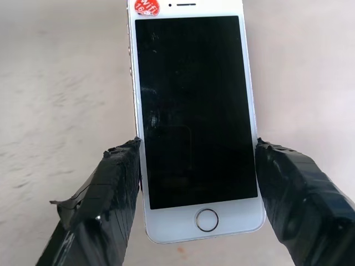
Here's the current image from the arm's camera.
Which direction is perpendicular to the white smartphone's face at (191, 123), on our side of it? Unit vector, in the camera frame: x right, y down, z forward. x=0.06, y=-0.08, z=-1.00
